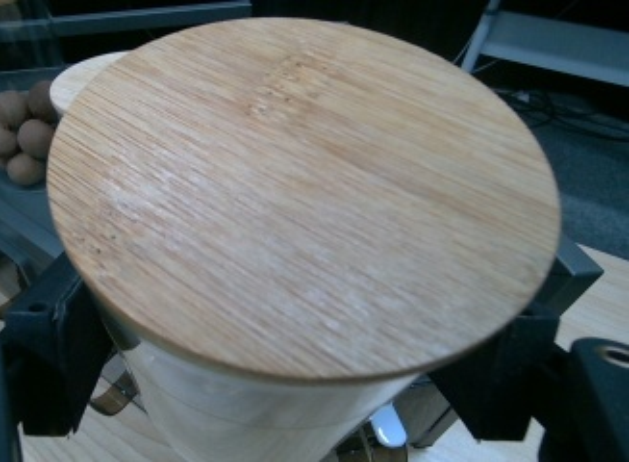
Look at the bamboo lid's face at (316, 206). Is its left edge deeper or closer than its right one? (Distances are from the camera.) Closer.
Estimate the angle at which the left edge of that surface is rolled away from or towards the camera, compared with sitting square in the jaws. 0 degrees.
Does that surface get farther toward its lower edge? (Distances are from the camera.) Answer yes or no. No.
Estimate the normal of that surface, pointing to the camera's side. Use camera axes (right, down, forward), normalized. [0.19, -0.58, -0.80]
